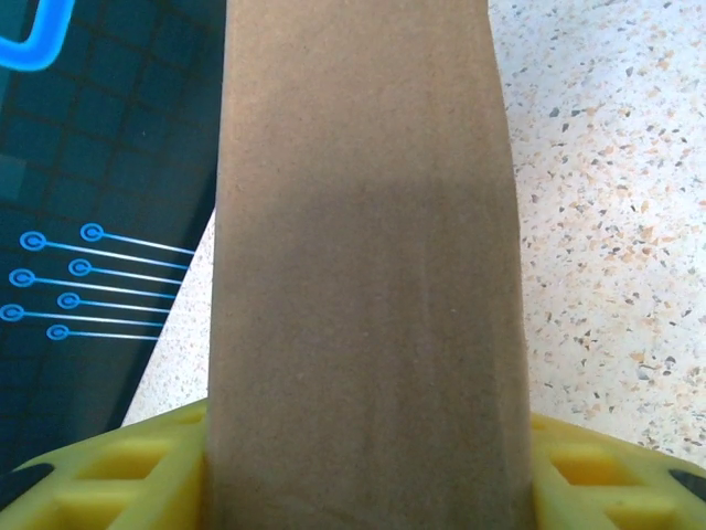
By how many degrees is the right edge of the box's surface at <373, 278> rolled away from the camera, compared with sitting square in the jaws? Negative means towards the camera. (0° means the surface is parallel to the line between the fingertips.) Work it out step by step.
Normal (right, down, forward): [-0.06, -0.17, -0.98]
Line between the fingertips: [1.00, 0.00, -0.02]
Result: -2
